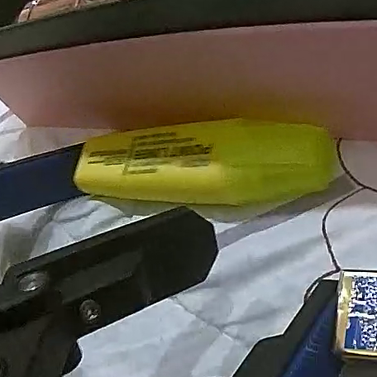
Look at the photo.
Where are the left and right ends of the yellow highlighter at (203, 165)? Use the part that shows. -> (73, 171) and (336, 159)
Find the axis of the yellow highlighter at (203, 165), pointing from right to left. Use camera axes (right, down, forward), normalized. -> x=-0.79, y=0.02, z=0.61
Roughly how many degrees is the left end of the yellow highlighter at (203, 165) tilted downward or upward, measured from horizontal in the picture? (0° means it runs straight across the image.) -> 3 deg down.
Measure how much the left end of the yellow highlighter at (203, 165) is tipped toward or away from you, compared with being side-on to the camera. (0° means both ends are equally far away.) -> 39 deg away.
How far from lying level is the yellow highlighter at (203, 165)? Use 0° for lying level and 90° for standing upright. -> 1 deg.
